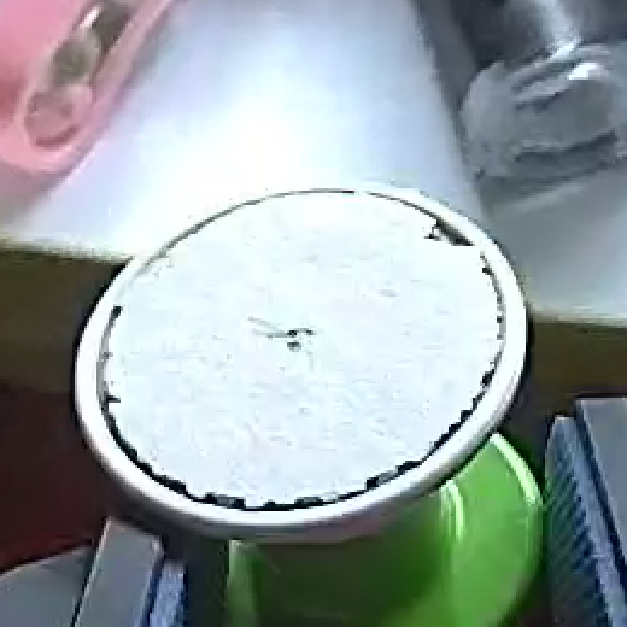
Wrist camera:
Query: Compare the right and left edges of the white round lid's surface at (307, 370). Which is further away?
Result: left
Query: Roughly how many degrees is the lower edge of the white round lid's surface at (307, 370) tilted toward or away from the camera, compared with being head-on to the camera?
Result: toward by 38 degrees
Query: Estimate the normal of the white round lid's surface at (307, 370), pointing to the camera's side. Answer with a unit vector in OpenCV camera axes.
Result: x=-0.17, y=-0.64, z=-0.75
